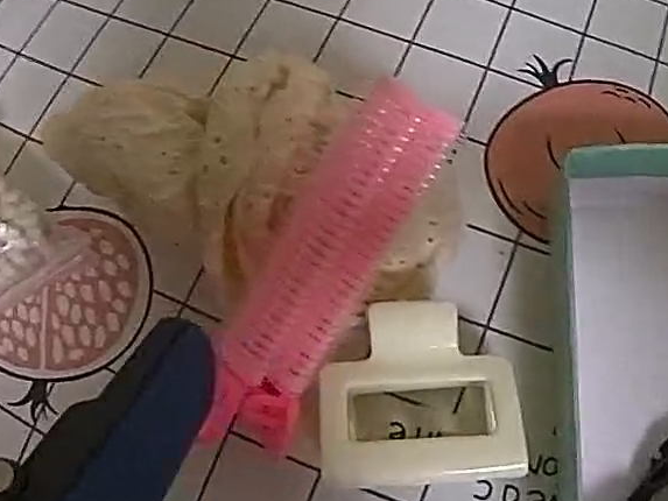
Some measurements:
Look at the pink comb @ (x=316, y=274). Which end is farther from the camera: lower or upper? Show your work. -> Ends: lower (x=222, y=455); upper (x=417, y=94)
Axis, upper to lower (right, down, forward): (-0.47, 0.85, 0.22)
Result: the lower end
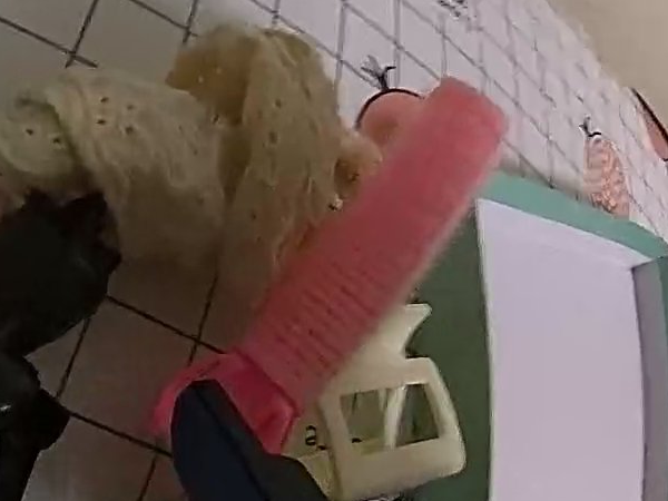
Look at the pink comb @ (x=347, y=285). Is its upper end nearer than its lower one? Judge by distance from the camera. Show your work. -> Ends: upper (x=478, y=92); lower (x=192, y=463)
Axis, lower to upper (right, down, forward): (0.61, -0.75, 0.26)
Result: nope
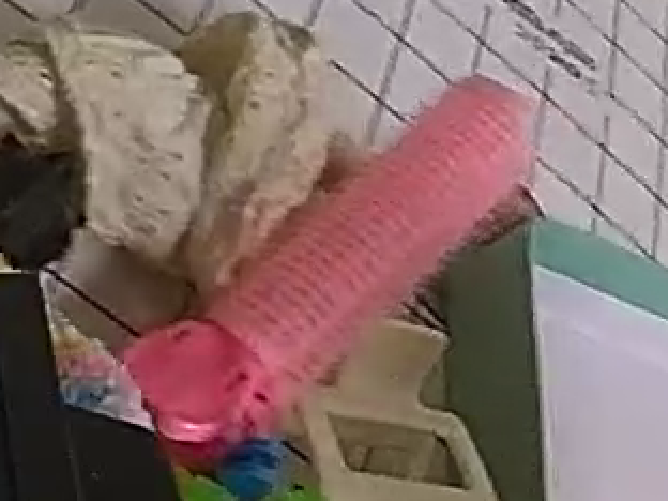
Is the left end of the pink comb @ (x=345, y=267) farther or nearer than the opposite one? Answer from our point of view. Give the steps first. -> Ends: left (x=159, y=434); right (x=522, y=91)
Axis, right to left (right, down, forward): (-0.68, 0.63, -0.37)
Result: nearer
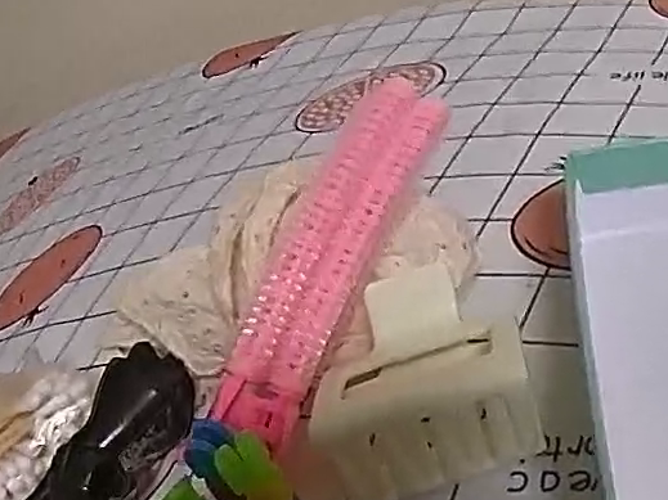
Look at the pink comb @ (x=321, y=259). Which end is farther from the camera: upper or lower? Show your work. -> Ends: lower (x=245, y=440); upper (x=420, y=89)
Axis, upper to lower (right, down, forward): (-0.41, 0.88, -0.23)
Result: the upper end
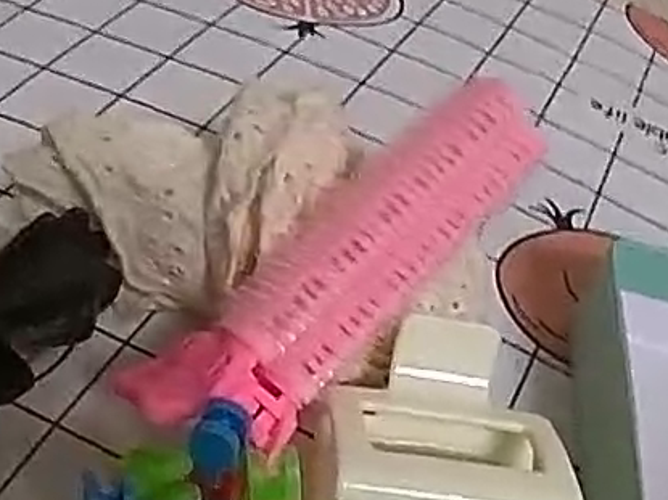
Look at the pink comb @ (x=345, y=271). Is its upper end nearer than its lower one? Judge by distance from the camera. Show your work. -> Ends: upper (x=521, y=99); lower (x=173, y=448)
Axis, lower to upper (right, down, forward): (0.68, -0.68, 0.30)
Result: nope
